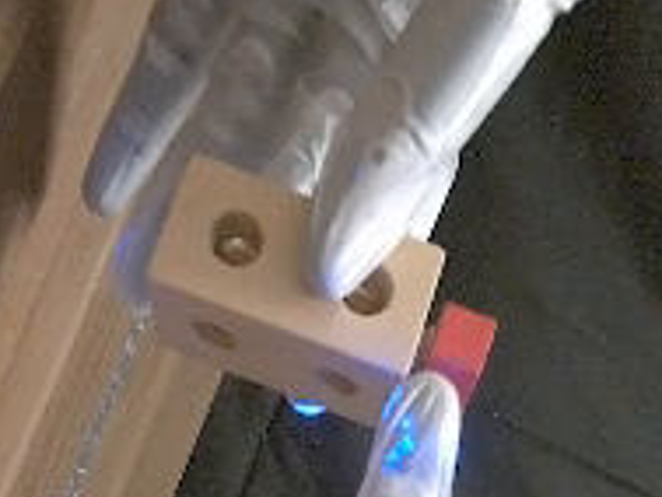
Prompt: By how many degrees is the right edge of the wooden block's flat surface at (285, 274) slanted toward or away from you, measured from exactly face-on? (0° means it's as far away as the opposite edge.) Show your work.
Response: Normal (right, down, forward): x=0.12, y=-0.53, z=-0.84
Result: away by 4 degrees

